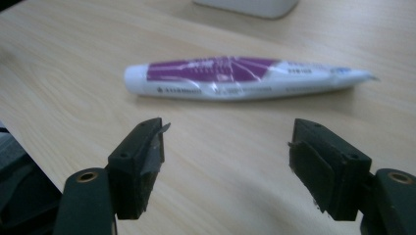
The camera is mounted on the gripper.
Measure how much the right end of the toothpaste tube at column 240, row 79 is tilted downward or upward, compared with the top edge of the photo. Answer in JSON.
{"direction": "up", "degrees": 1}
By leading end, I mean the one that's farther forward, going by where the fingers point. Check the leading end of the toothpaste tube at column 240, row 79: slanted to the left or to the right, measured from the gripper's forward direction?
Left
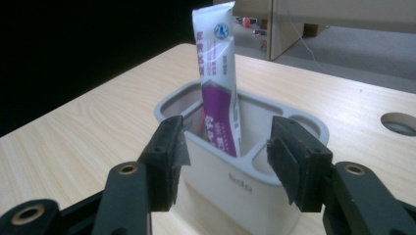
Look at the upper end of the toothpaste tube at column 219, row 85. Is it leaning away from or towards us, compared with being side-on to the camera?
Towards
